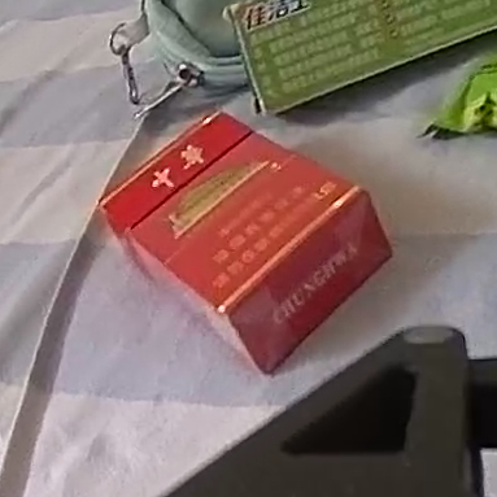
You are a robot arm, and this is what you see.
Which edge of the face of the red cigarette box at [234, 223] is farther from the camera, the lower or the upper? Upper.
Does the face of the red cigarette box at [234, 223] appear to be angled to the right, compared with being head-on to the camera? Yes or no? No.
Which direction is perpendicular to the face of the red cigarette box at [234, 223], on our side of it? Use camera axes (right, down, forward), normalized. x=-0.39, y=-0.73, z=-0.56
